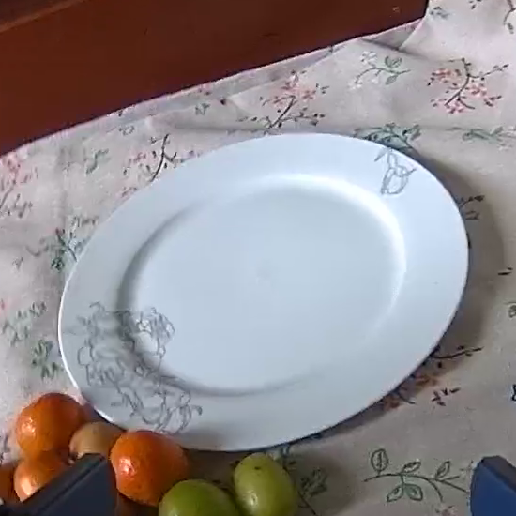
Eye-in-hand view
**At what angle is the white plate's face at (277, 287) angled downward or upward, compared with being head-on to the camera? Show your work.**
Normal (right, down, forward): [-0.25, -0.69, -0.68]
Result: up by 43 deg

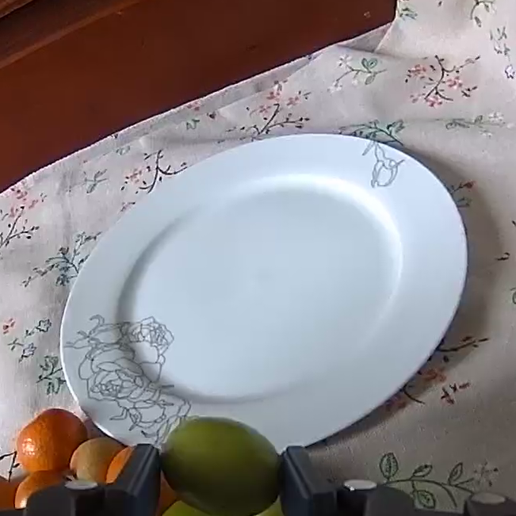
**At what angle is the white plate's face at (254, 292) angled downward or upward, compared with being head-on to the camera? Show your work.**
Normal (right, down, forward): [-0.31, -0.67, -0.67]
Result: up by 42 deg

